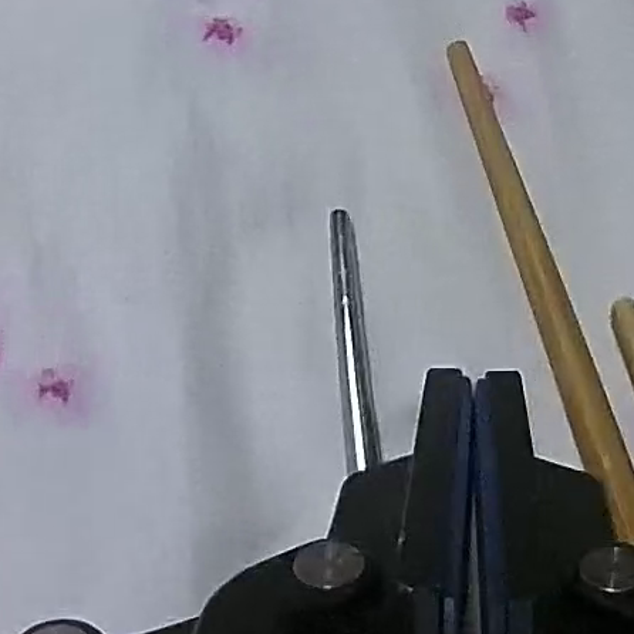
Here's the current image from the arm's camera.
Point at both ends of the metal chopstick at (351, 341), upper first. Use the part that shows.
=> (340, 209) and (365, 472)
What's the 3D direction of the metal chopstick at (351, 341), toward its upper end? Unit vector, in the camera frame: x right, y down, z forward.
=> [-0.07, -0.94, 0.32]
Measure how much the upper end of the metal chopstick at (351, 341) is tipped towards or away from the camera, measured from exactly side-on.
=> 17 deg away
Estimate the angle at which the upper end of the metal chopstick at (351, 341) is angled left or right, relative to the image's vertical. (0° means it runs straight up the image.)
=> 5 deg left
